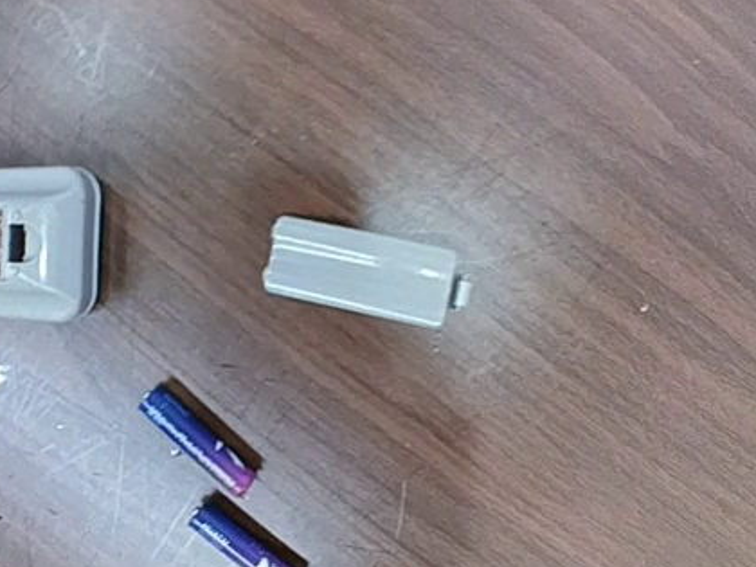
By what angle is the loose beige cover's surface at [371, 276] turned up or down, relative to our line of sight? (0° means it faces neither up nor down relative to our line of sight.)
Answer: Down by 3°
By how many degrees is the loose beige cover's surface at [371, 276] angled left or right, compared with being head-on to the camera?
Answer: Left by 8°
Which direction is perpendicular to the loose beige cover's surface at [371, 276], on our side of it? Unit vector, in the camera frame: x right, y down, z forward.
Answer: x=-0.13, y=0.06, z=-0.99
